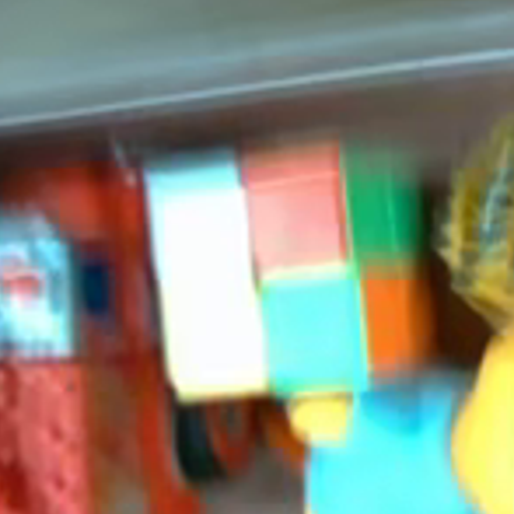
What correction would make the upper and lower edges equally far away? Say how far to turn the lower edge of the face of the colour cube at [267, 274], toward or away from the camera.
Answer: 0°
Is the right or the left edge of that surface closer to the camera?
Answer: The right edge
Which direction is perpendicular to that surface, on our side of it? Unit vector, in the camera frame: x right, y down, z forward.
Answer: (-0.47, -0.02, -0.88)
